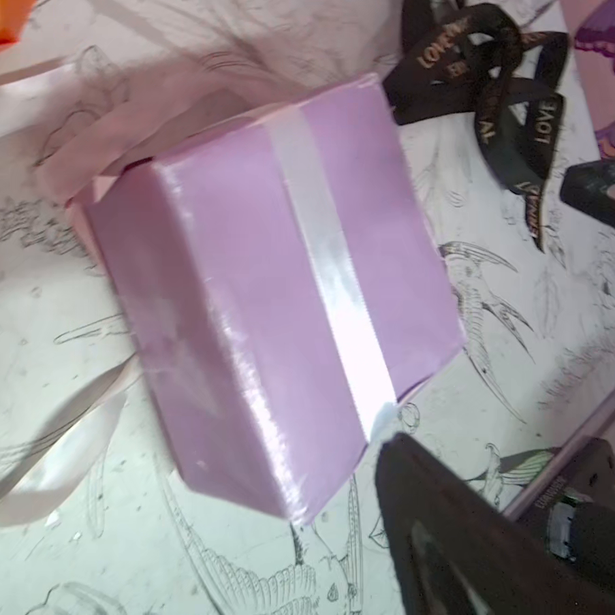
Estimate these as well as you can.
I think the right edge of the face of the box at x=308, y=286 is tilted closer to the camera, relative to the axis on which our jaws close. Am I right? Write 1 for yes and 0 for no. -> 0
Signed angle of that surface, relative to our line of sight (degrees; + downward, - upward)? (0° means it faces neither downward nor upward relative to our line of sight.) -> 0
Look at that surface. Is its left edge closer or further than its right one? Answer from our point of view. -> closer
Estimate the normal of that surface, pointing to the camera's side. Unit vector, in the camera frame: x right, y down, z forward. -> (0.70, 0.03, -0.71)
